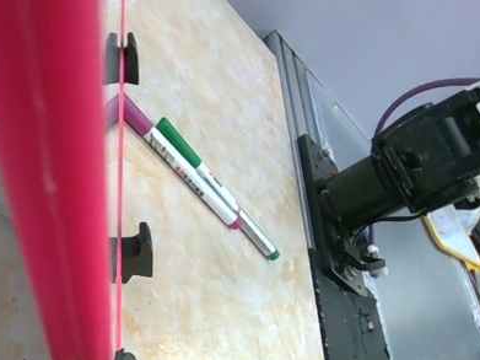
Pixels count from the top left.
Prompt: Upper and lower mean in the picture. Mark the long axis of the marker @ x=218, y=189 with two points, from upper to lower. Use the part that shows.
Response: x=160, y=119 and x=276, y=258

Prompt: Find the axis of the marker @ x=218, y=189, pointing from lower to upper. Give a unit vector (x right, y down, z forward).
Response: x=-0.57, y=-0.70, z=-0.43

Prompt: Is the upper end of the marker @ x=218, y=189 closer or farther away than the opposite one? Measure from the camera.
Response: closer

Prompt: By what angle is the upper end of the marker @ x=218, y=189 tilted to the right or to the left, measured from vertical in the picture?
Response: 40° left

